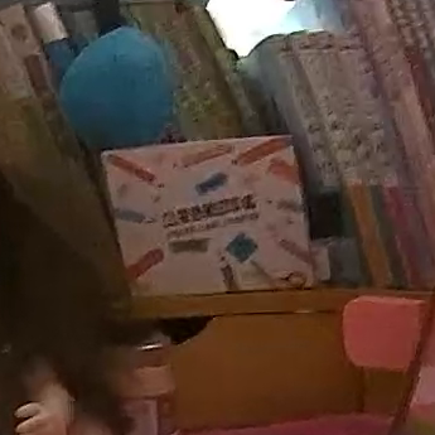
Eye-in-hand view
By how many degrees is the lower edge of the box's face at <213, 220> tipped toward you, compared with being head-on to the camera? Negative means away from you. 4
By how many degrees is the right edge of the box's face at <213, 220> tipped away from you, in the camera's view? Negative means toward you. 5
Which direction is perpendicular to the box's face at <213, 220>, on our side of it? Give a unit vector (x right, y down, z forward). (0.10, -0.08, -0.99)
